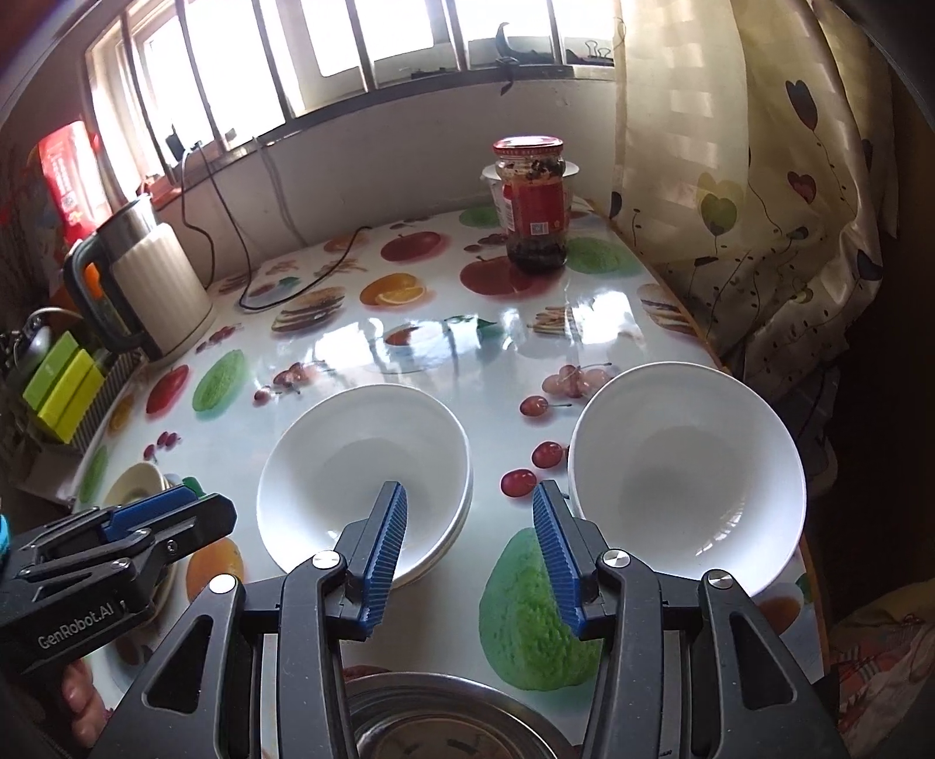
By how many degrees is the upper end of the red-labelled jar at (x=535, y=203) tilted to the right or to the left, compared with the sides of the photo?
Left by 5 degrees
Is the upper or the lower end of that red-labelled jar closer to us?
Upper
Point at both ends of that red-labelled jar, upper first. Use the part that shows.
(x=528, y=135) and (x=539, y=273)
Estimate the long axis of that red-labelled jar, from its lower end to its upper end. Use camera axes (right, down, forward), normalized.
x=-0.16, y=-0.68, z=-0.71
